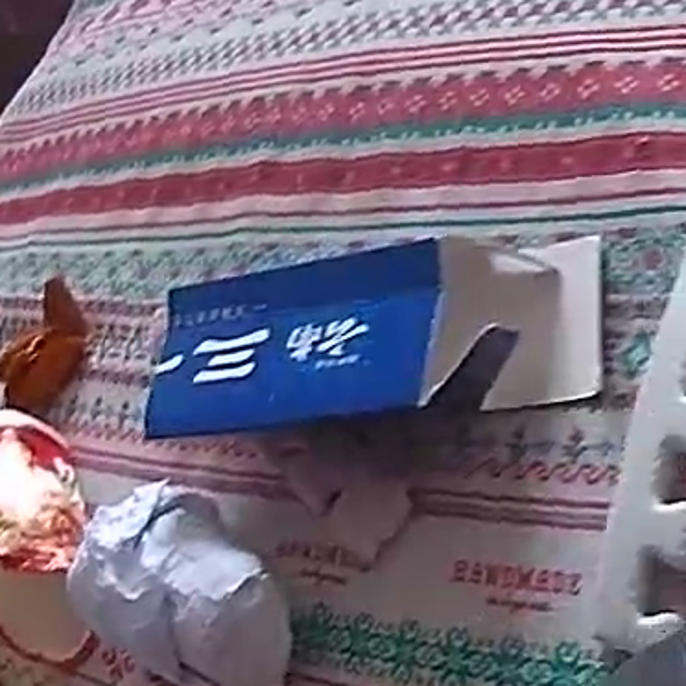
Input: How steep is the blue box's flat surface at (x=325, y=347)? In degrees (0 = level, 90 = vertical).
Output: 7 degrees.
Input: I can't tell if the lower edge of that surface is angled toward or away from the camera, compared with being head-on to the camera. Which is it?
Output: Toward.
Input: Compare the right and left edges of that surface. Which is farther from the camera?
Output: Left.
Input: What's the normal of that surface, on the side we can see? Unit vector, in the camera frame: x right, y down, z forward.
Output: [-0.48, -0.55, -0.68]
